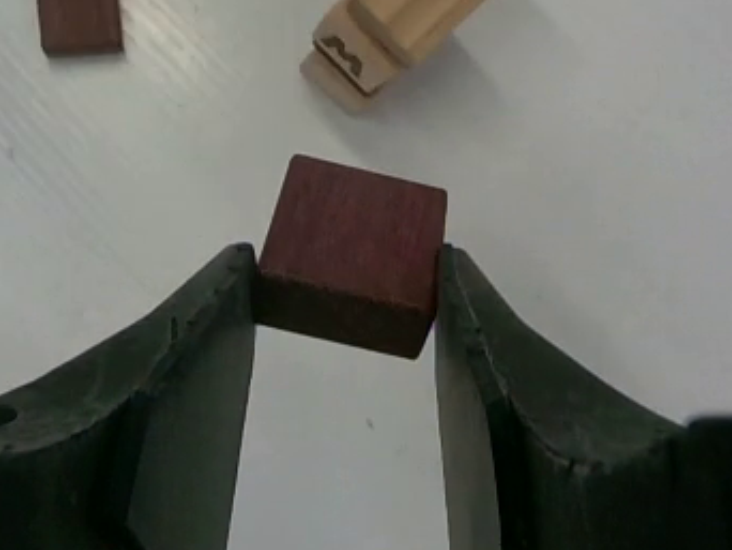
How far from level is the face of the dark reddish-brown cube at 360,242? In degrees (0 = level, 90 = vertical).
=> 35°.
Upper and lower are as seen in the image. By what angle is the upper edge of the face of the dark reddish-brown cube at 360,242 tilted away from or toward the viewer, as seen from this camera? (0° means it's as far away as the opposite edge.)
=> 35° away from the viewer.
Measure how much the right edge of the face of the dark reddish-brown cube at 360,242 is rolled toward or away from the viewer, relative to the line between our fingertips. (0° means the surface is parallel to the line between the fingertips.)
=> 9° away from the viewer.
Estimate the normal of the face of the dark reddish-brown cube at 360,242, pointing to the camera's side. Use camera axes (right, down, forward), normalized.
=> (0.14, -0.54, -0.83)
